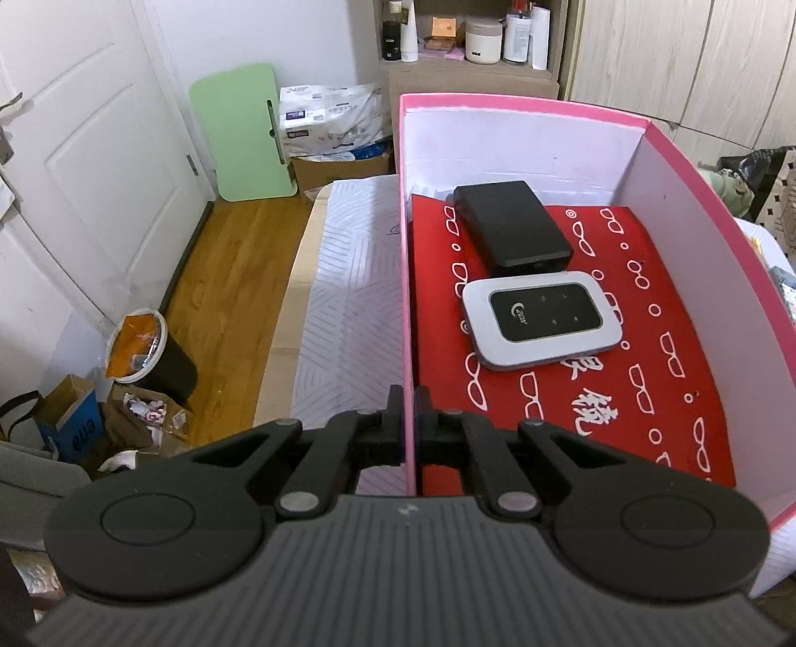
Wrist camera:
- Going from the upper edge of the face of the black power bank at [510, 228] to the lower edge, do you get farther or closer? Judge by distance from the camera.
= Closer.
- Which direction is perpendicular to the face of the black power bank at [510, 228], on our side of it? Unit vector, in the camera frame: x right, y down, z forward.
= [-0.05, -0.53, -0.84]
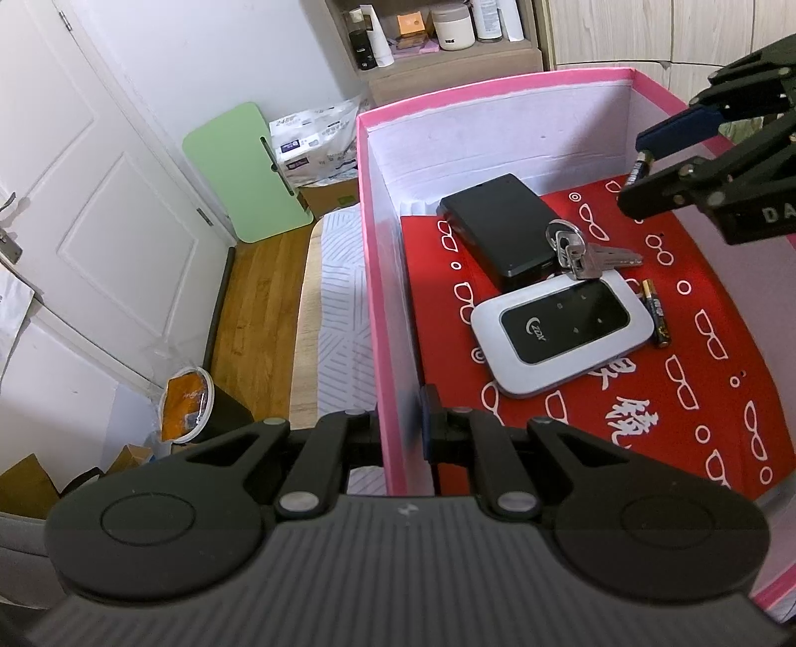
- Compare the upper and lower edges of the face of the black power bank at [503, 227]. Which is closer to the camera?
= The lower edge.
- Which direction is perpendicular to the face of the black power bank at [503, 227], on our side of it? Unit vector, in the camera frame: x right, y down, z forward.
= [-0.25, -0.52, -0.82]
